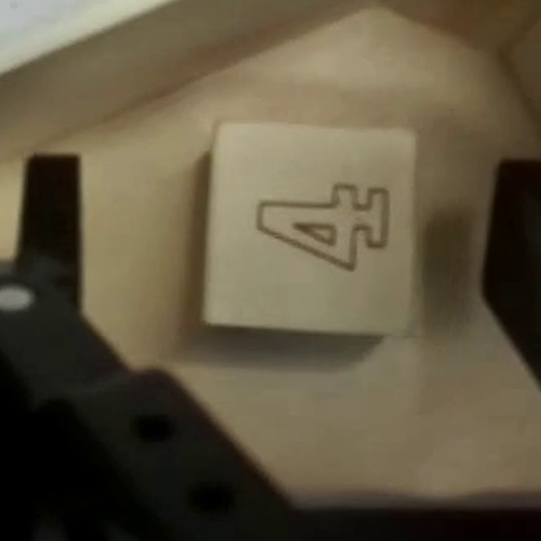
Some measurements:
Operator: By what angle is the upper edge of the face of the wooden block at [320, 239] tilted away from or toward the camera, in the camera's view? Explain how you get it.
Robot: Normal (right, down, forward): x=0.10, y=-0.11, z=-0.99
Result: 8° away
